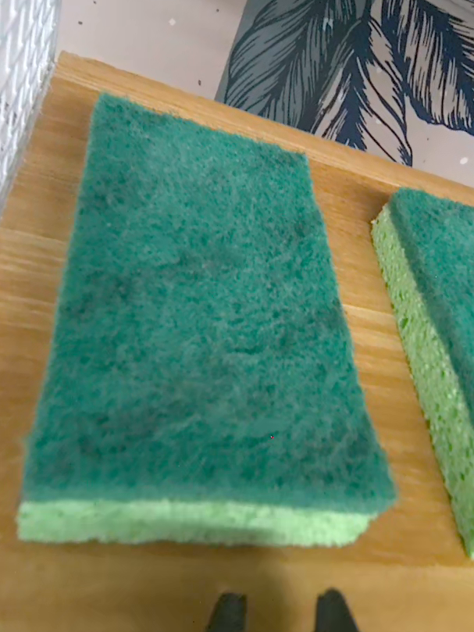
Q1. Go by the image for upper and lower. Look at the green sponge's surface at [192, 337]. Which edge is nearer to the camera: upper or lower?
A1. lower

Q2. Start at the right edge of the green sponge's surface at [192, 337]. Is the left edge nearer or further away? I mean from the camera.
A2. nearer

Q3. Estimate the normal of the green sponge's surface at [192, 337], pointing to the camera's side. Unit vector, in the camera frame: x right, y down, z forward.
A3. x=0.28, y=-0.62, z=-0.73

